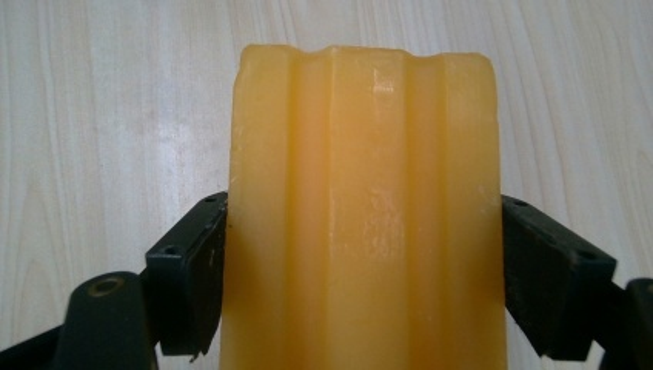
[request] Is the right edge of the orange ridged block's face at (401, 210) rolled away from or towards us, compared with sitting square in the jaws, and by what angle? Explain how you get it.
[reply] Normal (right, down, forward): x=0.07, y=-0.12, z=-0.99
Line between the fingertips: x=1.00, y=0.01, z=0.01
Result: Away by 3°
